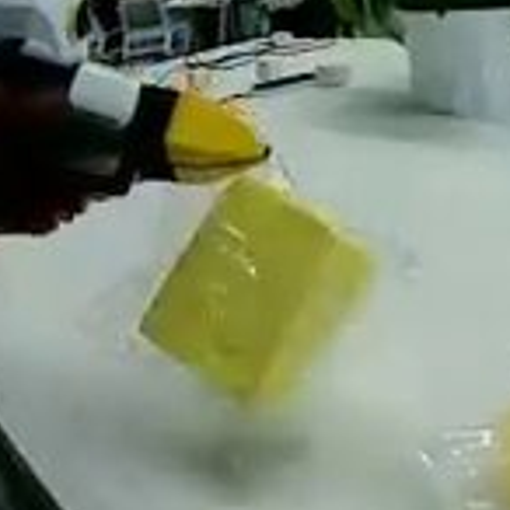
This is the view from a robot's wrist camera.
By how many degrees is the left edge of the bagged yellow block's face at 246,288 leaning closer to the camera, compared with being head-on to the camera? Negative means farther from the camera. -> -17
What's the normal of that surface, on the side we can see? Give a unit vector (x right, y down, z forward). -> x=-0.29, y=-0.15, z=-0.95
